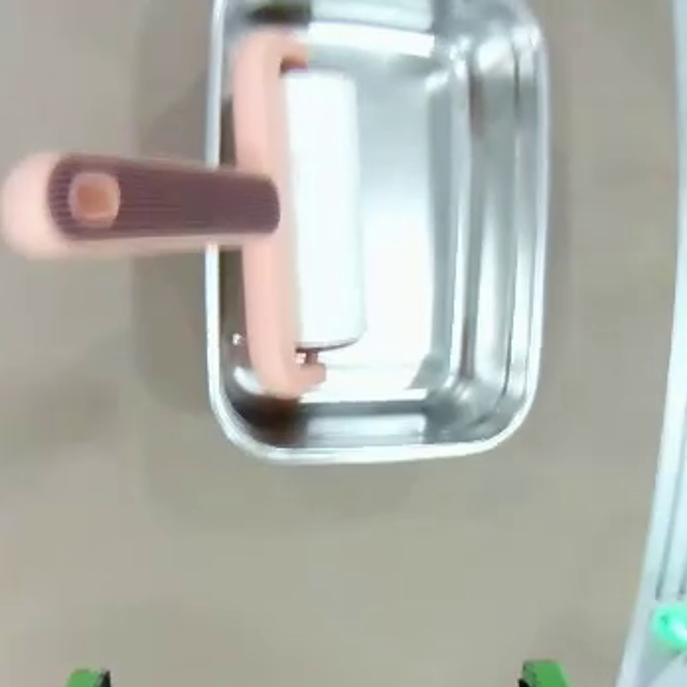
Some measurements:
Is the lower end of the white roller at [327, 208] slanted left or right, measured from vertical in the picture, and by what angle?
2 deg right
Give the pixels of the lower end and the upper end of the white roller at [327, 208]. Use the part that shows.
[332, 348] and [321, 69]
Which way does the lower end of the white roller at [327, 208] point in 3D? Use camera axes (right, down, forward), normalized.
(0.03, 0.99, 0.11)
